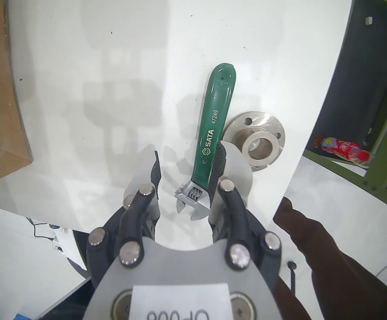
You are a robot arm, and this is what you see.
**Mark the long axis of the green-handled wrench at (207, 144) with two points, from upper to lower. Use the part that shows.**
(226, 63) and (189, 219)

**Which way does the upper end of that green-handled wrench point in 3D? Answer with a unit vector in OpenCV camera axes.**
x=0.19, y=-0.88, z=-0.43

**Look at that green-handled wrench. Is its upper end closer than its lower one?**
yes

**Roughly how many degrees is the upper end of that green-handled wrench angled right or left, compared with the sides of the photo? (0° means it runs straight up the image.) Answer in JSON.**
{"direction": "right", "degrees": 14}

